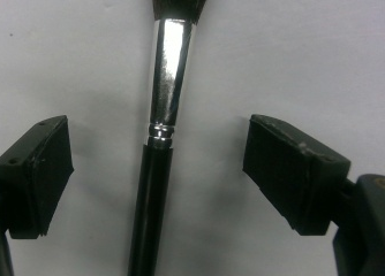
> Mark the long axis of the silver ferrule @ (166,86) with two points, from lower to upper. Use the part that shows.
(160,148) and (173,19)
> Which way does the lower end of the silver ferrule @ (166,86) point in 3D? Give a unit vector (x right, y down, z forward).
[-0.12, 0.98, 0.14]
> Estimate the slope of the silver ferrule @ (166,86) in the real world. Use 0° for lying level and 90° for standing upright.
0°
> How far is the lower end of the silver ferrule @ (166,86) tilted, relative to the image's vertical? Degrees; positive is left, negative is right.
6
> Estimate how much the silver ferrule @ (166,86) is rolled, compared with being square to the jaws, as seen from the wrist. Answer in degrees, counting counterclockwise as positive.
-5
